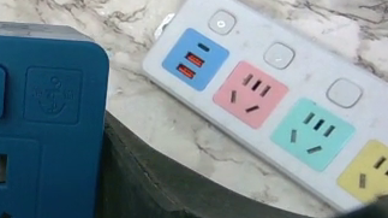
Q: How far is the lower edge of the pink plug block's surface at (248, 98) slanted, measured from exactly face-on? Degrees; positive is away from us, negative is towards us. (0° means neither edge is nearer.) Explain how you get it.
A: Normal (right, down, forward): [-0.13, -0.09, -0.99]
Result: -6
